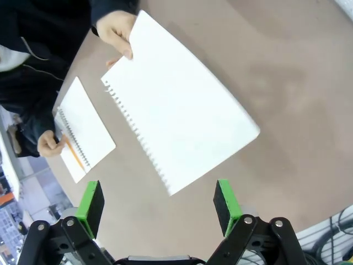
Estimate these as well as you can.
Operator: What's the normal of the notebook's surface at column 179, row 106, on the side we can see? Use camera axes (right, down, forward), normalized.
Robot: x=-0.58, y=0.18, z=-0.80
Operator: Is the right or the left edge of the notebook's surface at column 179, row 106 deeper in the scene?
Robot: The left edge.
